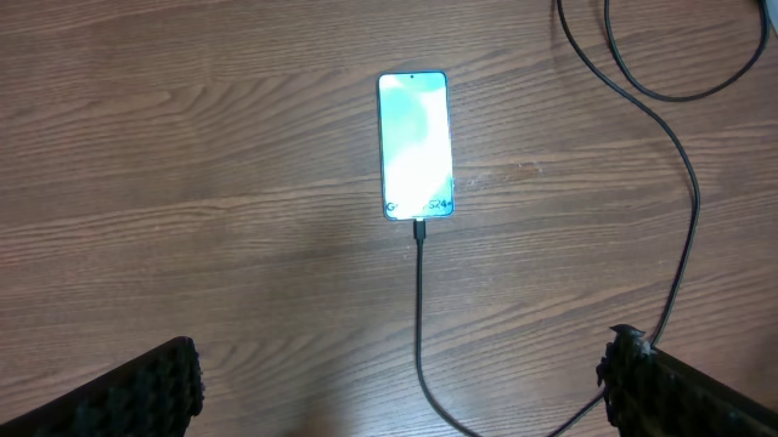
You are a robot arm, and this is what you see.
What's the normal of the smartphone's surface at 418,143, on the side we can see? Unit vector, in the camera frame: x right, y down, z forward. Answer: [0.02, 0.02, -1.00]
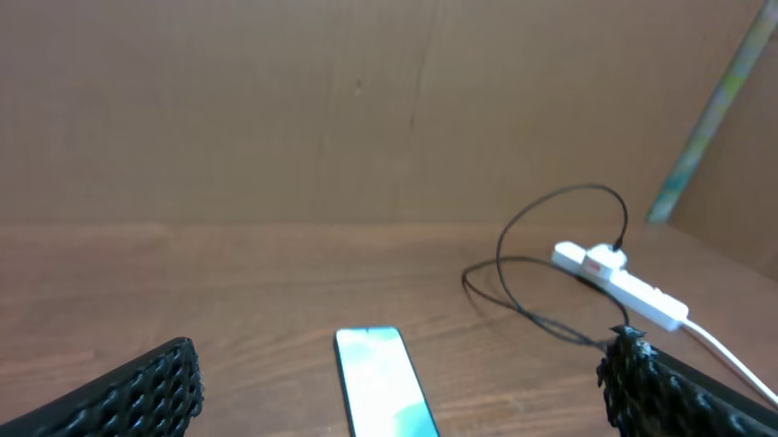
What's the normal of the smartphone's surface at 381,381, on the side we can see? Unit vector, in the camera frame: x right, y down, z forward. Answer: [0.17, -0.88, -0.45]
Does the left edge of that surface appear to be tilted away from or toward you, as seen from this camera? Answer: toward
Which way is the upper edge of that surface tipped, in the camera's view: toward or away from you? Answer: away
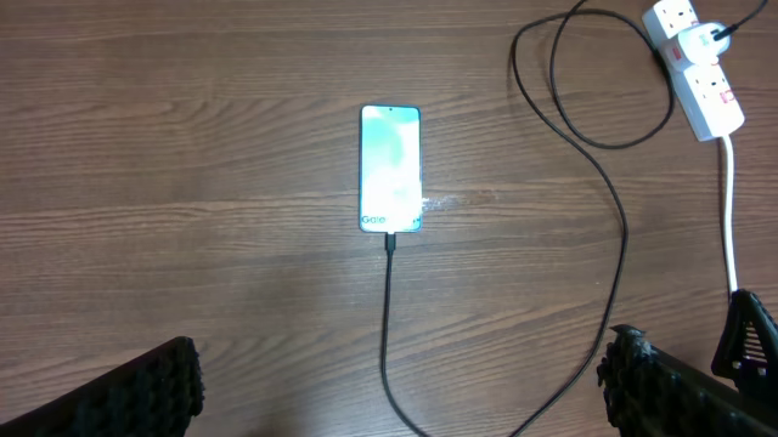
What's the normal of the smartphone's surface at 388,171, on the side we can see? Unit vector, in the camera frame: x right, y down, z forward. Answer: [0.12, -0.11, -0.99]
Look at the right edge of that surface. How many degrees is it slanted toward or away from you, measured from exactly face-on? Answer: away by 7°
